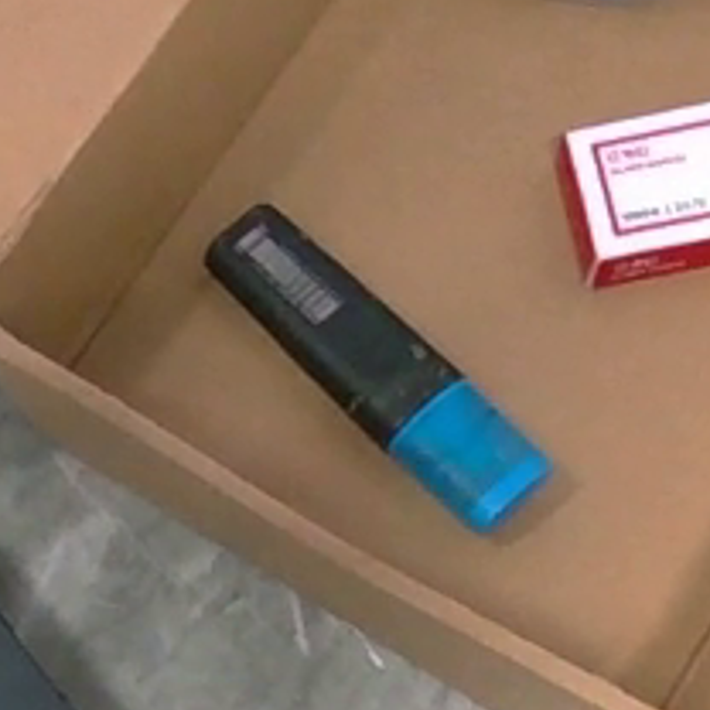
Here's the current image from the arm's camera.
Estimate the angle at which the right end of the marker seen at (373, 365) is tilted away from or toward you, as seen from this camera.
toward by 17°

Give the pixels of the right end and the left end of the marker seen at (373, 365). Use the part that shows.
(522, 502) and (225, 229)

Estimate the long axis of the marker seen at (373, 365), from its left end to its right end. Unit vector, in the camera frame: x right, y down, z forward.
[0.70, 0.65, -0.30]

